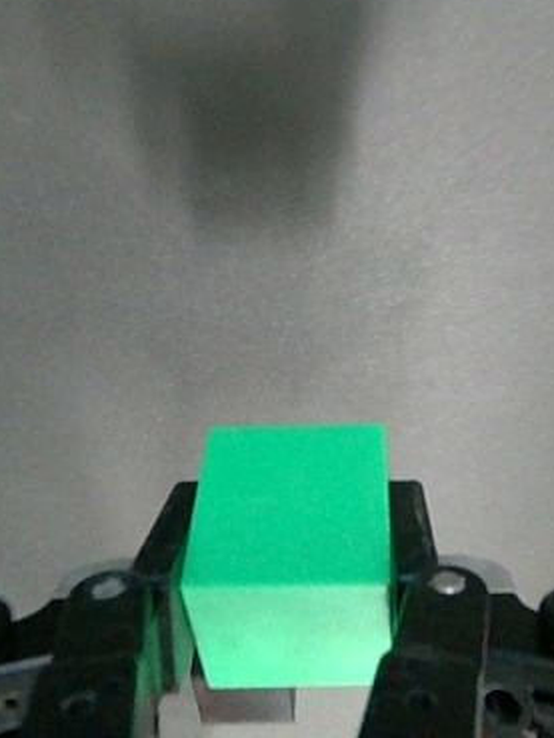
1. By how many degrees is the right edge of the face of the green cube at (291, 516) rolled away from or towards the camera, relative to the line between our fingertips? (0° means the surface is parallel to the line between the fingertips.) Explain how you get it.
Normal (right, down, forward): x=-0.08, y=-0.72, z=-0.69
Line between the fingertips: x=1.00, y=-0.01, z=-0.10
Result: 0 degrees
